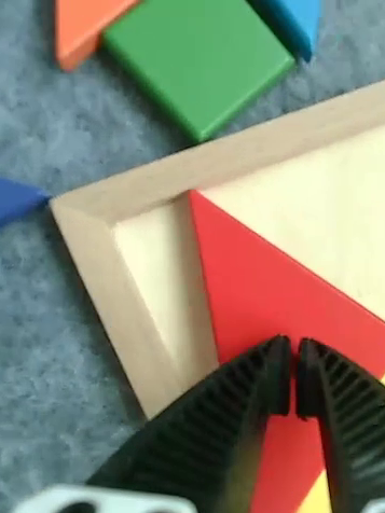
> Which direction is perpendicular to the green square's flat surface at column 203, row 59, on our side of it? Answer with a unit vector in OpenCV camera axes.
(0.00, -0.01, -1.00)
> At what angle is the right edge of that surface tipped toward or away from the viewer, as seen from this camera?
Away by 3 deg.
